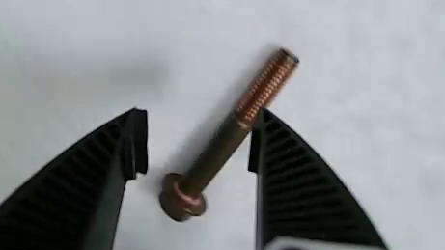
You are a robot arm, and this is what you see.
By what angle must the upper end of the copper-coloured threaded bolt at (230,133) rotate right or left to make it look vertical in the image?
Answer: Turn it 37° left
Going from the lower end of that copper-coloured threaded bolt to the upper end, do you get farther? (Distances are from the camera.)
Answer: No
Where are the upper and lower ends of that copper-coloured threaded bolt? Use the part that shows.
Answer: (291,52) and (169,216)
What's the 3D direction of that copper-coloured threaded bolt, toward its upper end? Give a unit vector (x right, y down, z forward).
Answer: (0.55, -0.74, -0.39)
